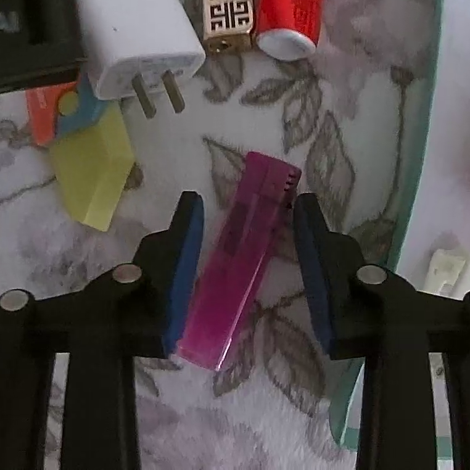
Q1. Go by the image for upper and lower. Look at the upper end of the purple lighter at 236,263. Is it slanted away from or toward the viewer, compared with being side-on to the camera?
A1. Toward.

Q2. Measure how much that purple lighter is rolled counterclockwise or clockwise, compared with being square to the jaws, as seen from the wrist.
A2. 23 degrees CW.

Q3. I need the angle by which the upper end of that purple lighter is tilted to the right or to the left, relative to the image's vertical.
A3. 22 degrees right.

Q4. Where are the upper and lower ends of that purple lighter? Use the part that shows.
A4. 276,159 and 195,364

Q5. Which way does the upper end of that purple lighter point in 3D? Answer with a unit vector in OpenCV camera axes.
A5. x=0.35, y=-0.93, z=-0.11

